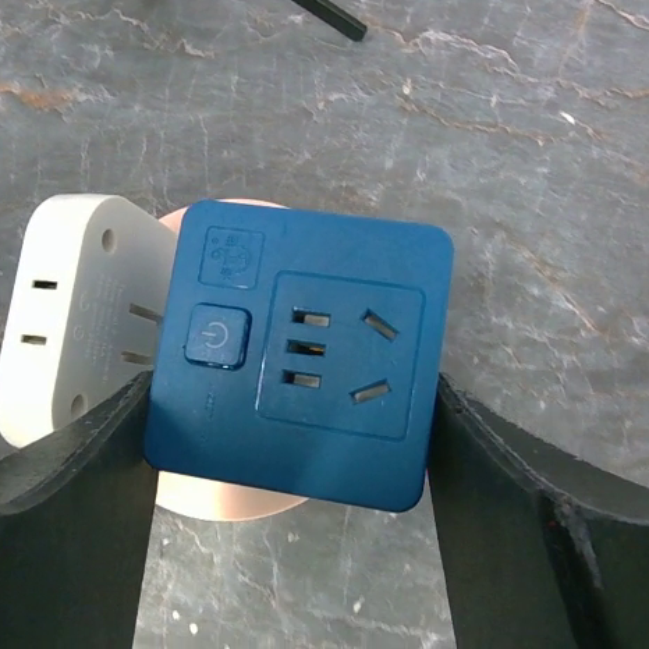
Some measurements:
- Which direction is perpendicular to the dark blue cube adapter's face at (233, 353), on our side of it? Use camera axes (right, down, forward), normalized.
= [-0.07, -0.14, -0.99]
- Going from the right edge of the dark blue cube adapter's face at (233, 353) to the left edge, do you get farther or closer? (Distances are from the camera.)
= farther
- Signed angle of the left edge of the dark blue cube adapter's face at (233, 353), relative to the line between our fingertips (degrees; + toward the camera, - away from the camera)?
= -6
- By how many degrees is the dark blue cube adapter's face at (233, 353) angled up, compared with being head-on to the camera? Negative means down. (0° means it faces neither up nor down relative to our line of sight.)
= 5
